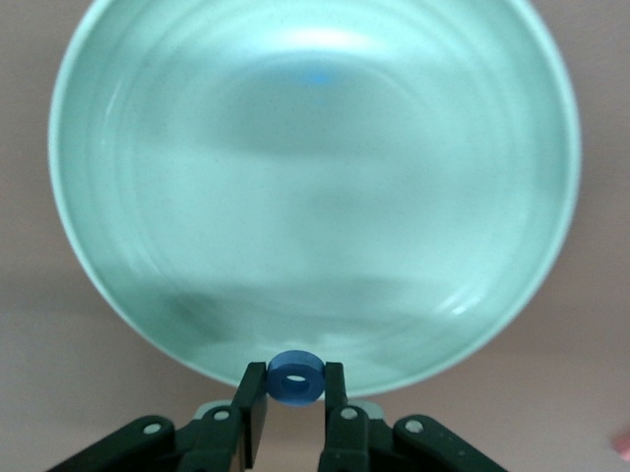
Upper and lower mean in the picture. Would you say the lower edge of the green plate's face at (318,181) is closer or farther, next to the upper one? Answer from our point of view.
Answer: farther
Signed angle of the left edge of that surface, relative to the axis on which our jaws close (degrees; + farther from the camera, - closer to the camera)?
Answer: 1
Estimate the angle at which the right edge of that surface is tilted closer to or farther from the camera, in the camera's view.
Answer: closer by 1 degree
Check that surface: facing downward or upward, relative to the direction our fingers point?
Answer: down
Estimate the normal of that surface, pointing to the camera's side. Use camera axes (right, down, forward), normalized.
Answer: x=-0.03, y=0.45, z=-0.89
